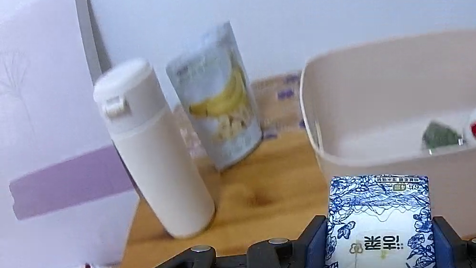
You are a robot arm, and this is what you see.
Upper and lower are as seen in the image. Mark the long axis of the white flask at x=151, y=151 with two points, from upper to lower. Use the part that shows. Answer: x=114, y=67 and x=198, y=232
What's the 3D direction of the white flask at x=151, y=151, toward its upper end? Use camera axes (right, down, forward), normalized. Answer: x=-0.30, y=-0.81, z=-0.51
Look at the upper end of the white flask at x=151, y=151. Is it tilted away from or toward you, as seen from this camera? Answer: toward
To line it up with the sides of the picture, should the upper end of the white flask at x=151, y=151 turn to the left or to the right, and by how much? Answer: turn it right by 27 degrees
